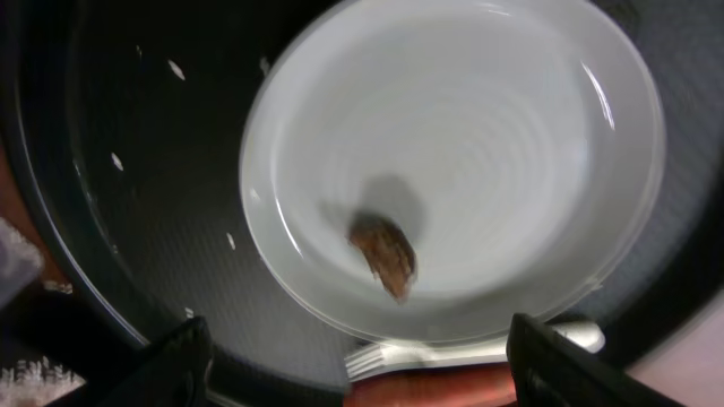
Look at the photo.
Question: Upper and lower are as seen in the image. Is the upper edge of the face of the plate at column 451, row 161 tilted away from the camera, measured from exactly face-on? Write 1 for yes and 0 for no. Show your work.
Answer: Normal (right, down, forward): x=-0.02, y=0.47, z=-0.88
Result: 0

